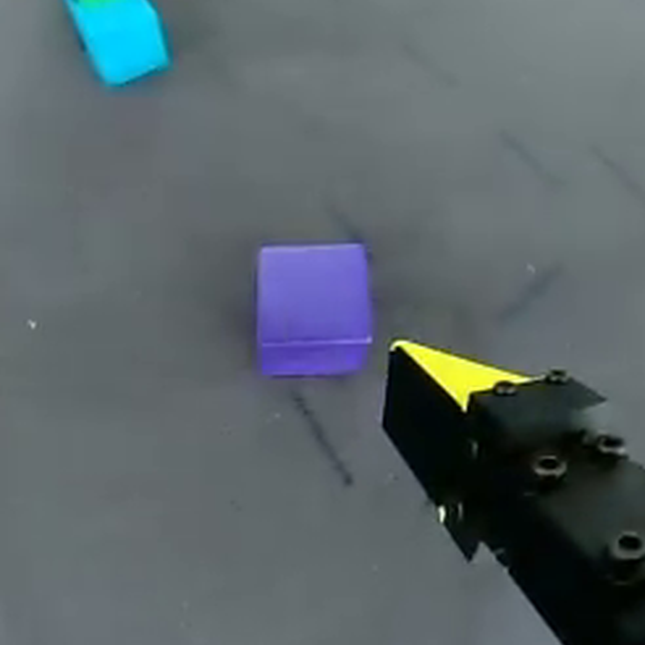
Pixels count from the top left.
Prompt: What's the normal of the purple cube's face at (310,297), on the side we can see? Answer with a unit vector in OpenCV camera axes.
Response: [0.08, -0.34, -0.94]

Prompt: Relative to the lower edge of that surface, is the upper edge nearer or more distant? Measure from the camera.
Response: more distant

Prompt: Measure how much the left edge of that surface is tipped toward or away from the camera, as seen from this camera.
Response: toward the camera by 4 deg

